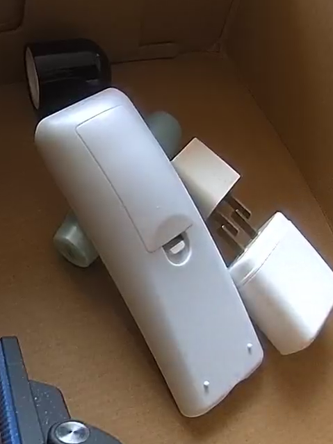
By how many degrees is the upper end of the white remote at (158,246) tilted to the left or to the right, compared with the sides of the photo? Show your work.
Ends: upper (71,100); lower (228,400)
Result: to the left by 28 degrees
